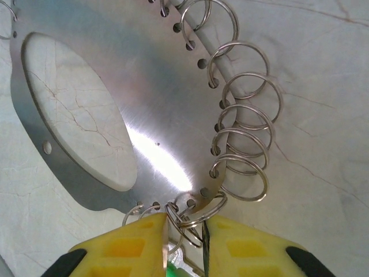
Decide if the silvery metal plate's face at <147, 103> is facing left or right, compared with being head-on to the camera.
Left

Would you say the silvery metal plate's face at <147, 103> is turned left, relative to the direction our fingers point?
Yes

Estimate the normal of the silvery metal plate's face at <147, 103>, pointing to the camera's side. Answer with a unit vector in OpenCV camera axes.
[-0.46, 0.16, -0.87]

